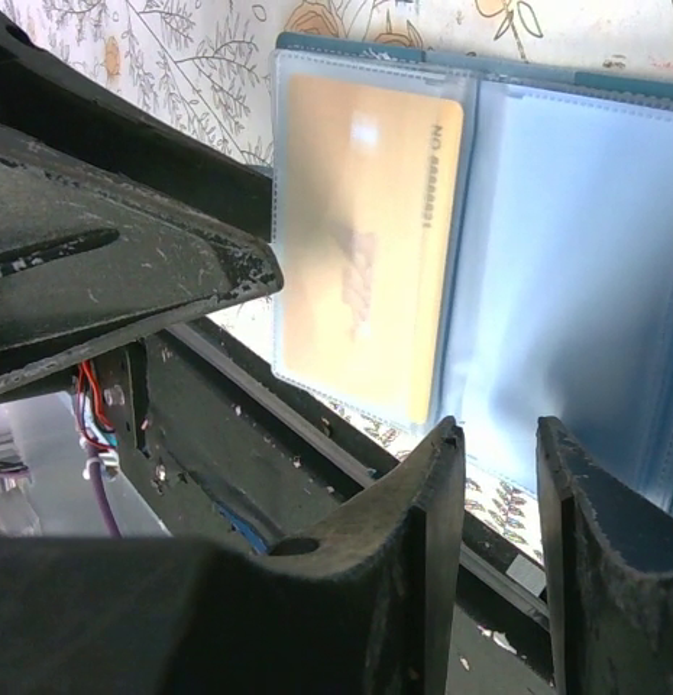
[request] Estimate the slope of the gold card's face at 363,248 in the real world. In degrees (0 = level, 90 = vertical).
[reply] 12°
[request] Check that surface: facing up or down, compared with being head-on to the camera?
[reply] down
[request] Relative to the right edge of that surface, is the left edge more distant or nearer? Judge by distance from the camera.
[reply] more distant
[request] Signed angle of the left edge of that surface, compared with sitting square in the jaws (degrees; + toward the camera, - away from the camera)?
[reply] -29
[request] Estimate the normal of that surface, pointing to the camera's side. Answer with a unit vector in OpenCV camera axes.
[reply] (-0.69, 0.25, -0.68)
